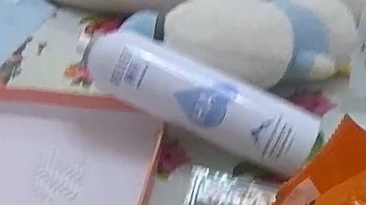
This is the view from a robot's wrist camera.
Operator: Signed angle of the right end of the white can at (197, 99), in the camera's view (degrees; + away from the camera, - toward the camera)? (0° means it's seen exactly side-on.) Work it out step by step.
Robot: Ends: right (311, 152); left (84, 48)
Axis, left to right (right, down, forward): (0.90, 0.42, -0.13)
Result: -6
